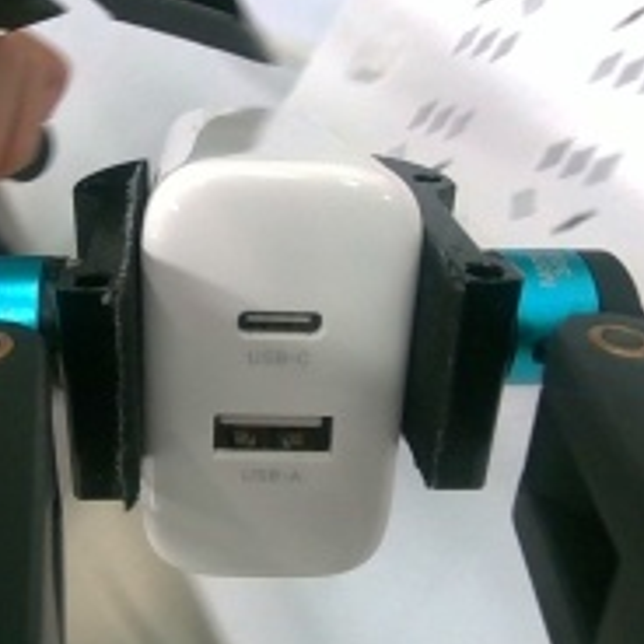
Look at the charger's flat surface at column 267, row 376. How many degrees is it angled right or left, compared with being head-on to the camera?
Right by 4°.

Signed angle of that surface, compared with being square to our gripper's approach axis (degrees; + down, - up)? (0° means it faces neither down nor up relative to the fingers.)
1

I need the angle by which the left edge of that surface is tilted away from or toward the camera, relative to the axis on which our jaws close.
Away by 1°.

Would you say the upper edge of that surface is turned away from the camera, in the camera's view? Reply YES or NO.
NO

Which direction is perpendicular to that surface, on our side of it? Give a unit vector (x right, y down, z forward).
(0.13, 0.39, -0.91)

